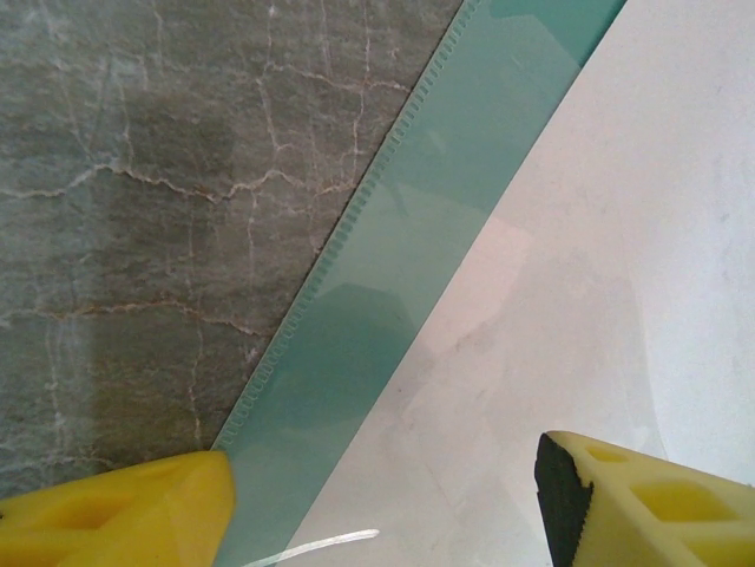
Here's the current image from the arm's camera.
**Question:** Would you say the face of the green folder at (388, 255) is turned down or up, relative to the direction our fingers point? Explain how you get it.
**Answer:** Normal (right, down, forward): x=0.43, y=0.20, z=-0.88
Fingers: x=0.00, y=-0.43, z=0.90
Result: up

